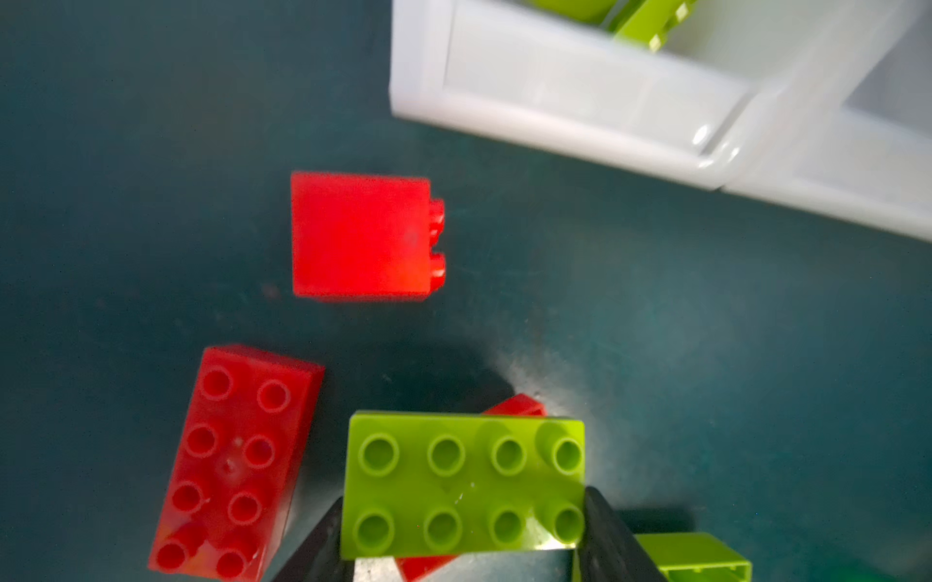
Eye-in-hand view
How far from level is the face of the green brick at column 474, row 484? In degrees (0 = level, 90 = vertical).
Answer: 8°.
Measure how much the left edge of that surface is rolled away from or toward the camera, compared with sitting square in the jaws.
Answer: Toward by 8°.
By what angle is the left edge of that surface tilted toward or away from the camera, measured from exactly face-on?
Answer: Toward by 12°.
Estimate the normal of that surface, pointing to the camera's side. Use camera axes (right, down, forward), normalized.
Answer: [0.17, -0.21, -0.96]
